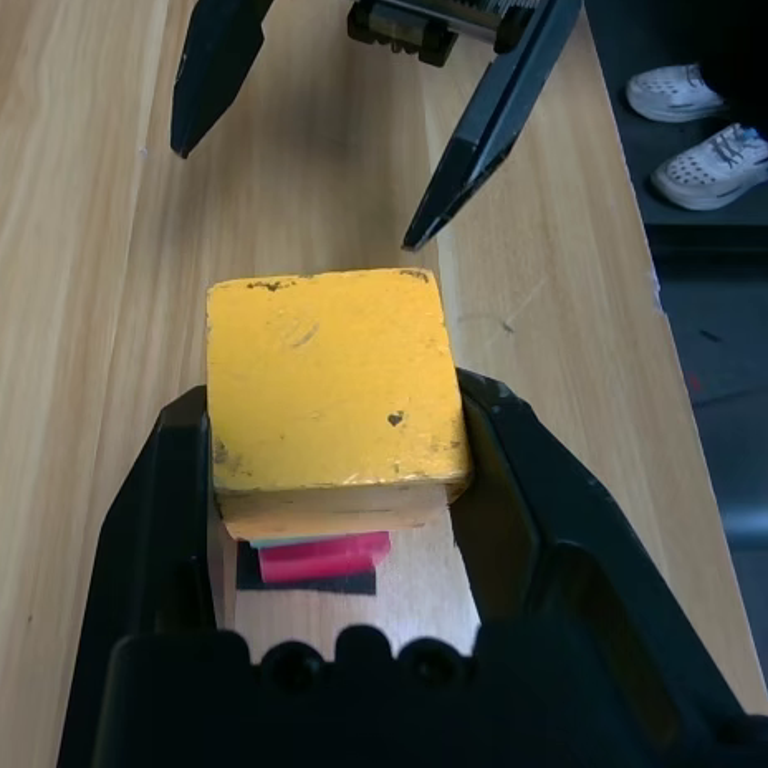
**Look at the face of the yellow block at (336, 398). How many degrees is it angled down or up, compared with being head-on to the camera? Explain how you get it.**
Normal (right, down, forward): x=0.10, y=-0.40, z=-0.91
Result: up by 22 deg

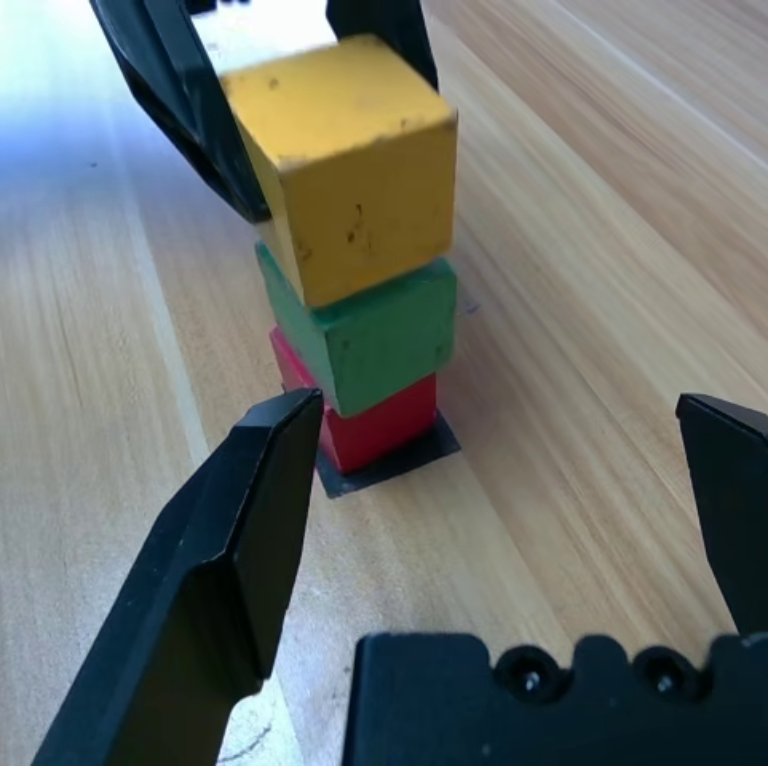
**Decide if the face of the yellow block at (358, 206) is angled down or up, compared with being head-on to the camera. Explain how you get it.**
Normal (right, down, forward): x=0.46, y=0.65, z=-0.60
Result: down

